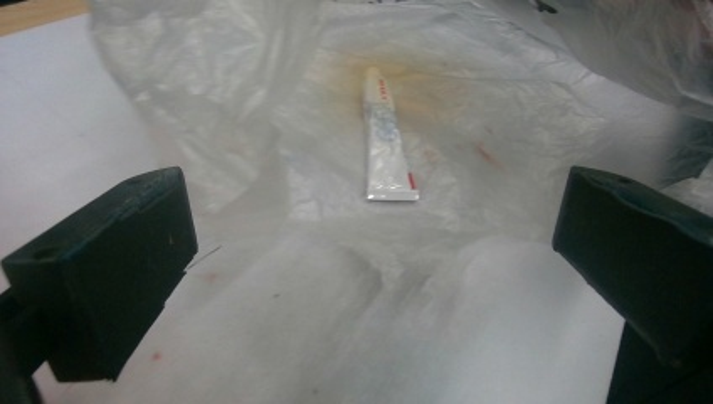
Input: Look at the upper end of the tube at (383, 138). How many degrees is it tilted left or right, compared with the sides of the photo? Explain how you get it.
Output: Ends: upper (373, 67); lower (393, 205)
Result: Left by 8 degrees
